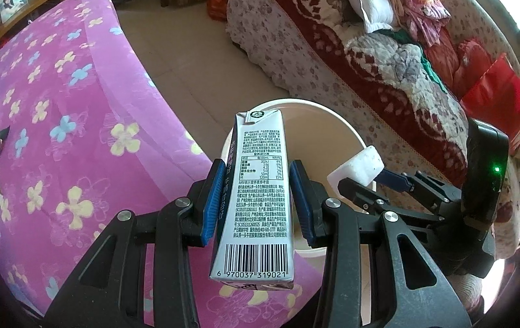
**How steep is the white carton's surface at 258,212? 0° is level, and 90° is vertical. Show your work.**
Normal (right, down, forward): [-0.04, -0.64, -0.77]
Up: [0.21, -0.36, -0.91]
Result: 23 degrees

